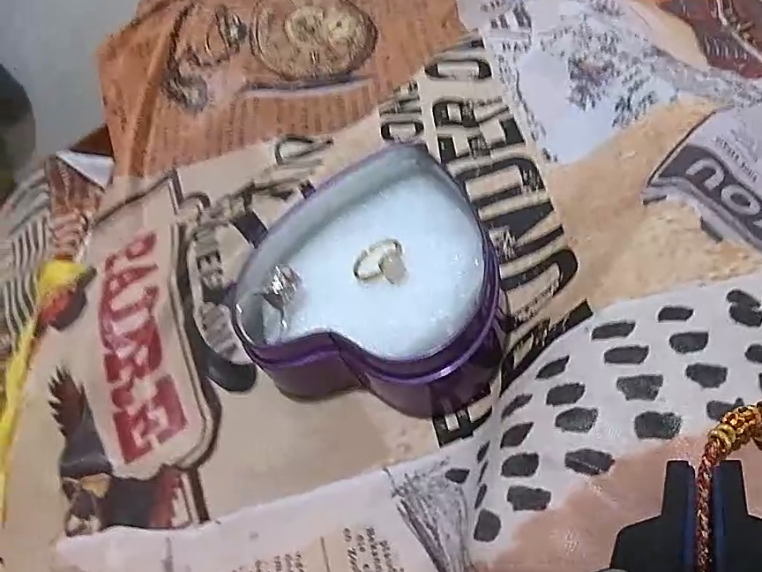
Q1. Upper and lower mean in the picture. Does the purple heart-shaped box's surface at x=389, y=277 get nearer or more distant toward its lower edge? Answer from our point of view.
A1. Nearer

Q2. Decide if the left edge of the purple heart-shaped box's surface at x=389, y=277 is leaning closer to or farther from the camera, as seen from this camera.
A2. Farther

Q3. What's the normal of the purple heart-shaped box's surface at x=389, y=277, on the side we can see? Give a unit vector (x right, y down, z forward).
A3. (-0.33, -0.60, -0.73)

